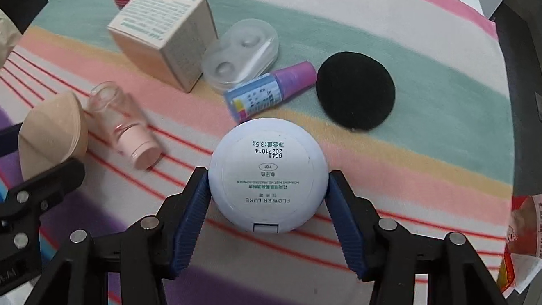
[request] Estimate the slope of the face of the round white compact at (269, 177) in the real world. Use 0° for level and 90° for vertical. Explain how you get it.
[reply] Normal (right, down, forward): [-0.01, -0.28, -0.96]
Up: [0.00, -0.25, -0.97]
Result: 2°
